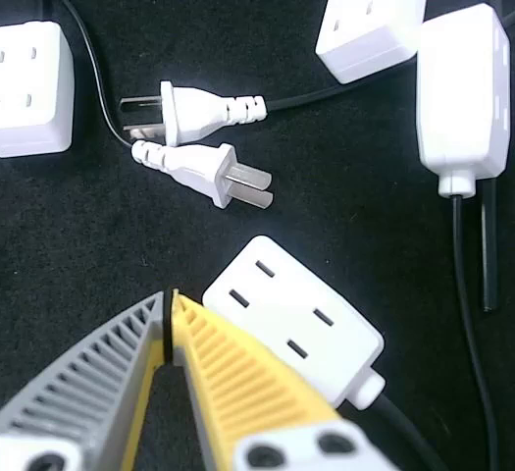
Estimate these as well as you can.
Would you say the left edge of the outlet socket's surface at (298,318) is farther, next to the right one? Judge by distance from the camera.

Nope

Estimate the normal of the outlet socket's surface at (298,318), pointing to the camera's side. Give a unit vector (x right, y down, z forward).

[0.09, -0.24, -0.97]

